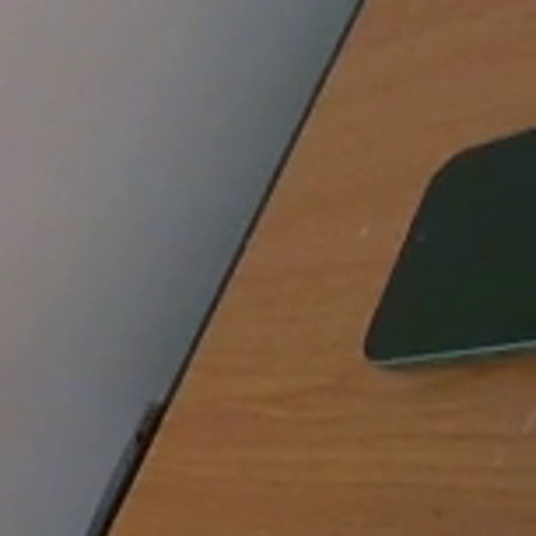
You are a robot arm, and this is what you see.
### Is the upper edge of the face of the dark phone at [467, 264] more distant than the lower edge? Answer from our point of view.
yep

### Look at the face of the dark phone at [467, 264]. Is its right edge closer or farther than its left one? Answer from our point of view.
closer

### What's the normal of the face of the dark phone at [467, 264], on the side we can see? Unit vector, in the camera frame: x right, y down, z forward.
x=-0.75, y=-0.44, z=-0.49

